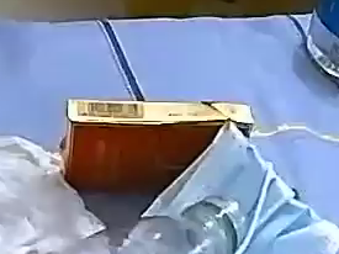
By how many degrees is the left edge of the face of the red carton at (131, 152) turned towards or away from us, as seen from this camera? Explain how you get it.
Normal (right, down, forward): (0.12, 0.65, -0.75)
Result: 6 degrees towards
